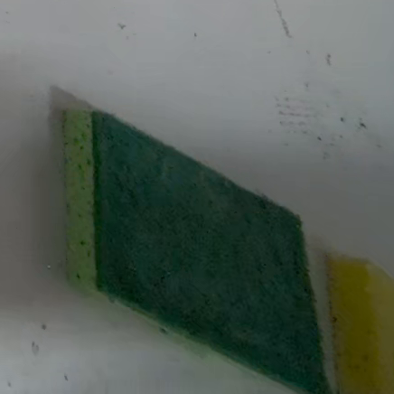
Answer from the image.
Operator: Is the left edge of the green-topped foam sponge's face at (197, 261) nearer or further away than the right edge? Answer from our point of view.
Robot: nearer
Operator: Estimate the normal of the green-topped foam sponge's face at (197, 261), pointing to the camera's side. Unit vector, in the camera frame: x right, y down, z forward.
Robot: [0.83, -0.09, -0.55]
